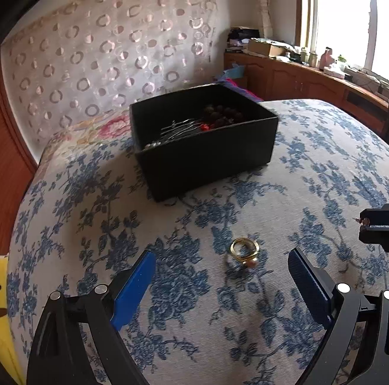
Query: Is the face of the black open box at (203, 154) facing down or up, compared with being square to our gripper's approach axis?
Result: Down.
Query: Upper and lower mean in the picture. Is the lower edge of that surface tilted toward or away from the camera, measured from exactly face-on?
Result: Away from the camera.
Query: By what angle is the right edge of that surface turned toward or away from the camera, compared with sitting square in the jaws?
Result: 26° away from the camera.
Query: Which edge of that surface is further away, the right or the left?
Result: The right edge.
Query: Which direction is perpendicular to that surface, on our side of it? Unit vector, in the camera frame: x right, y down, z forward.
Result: [0.35, 0.68, -0.65]
